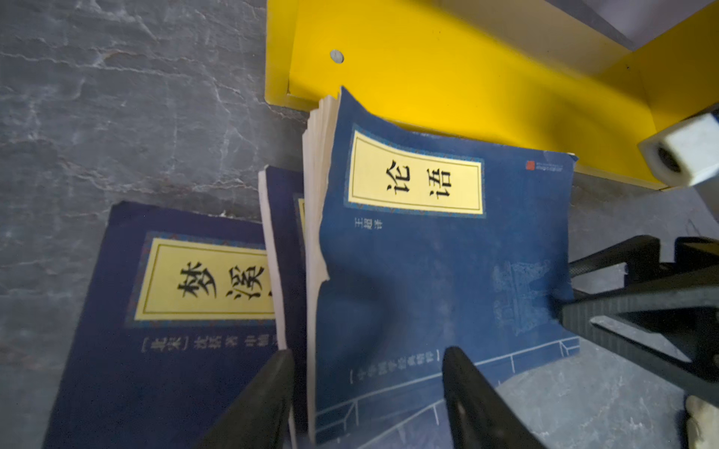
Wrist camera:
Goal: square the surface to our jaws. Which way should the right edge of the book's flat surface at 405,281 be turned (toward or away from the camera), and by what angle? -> Turn it 27° toward the camera
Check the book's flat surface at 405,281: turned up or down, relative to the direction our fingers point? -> Up
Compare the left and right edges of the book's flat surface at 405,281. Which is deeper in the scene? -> The right edge
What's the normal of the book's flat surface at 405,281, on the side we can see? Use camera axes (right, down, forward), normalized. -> x=0.44, y=-0.16, z=-0.88
